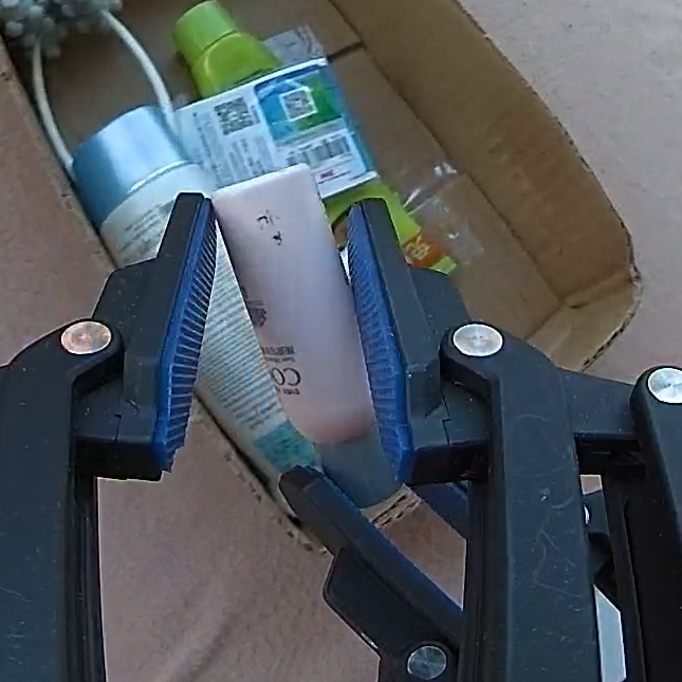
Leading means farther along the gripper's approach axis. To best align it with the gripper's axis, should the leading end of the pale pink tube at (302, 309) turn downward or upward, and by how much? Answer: Turn it 54 degrees downward.
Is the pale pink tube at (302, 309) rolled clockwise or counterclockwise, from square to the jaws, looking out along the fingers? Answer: Counterclockwise.
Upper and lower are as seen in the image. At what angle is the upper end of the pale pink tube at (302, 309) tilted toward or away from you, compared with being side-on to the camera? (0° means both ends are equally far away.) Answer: 3 degrees toward me.
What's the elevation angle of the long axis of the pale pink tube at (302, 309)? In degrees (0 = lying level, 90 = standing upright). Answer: 10 degrees.
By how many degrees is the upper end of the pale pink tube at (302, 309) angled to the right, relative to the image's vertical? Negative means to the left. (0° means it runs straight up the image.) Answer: -17
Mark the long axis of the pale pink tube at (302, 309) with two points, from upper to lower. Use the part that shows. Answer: (262, 176) and (343, 441)
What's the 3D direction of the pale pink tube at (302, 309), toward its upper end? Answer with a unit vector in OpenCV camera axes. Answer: (-0.29, -0.95, -0.12)
